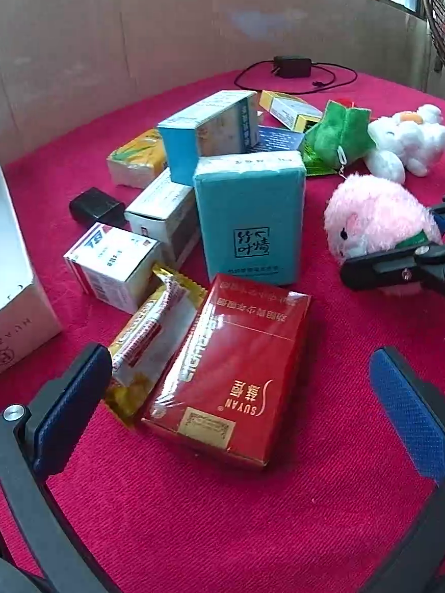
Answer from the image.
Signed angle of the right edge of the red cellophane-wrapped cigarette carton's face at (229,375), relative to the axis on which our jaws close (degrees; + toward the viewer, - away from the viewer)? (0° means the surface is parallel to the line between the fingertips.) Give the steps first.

Normal (right, down, forward): (-0.03, -0.59, -0.80)
Line between the fingertips: (1.00, 0.01, -0.04)
Result: 0

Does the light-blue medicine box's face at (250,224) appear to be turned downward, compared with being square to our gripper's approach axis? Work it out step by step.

Normal (right, down, forward): (0.02, 0.71, -0.70)
Fingers: (0.04, -0.36, 0.93)
Result: yes

